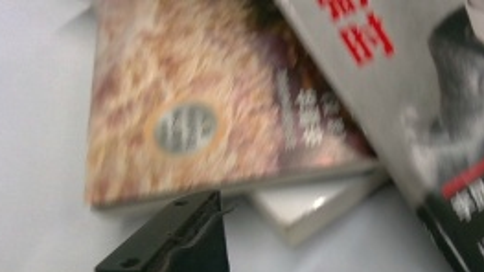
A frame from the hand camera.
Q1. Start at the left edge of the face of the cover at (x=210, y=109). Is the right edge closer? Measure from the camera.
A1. yes

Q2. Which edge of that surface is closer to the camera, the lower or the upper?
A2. lower

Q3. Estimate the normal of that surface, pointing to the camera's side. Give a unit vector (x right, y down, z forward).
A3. x=-0.21, y=-0.57, z=-0.79

